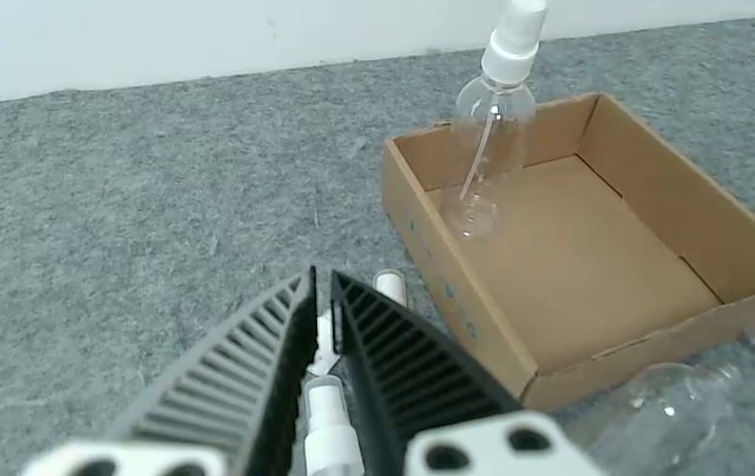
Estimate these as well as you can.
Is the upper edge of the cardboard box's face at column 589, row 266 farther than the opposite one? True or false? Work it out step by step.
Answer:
Normal (right, down, forward): [0.02, -0.63, -0.77]
Result: True.
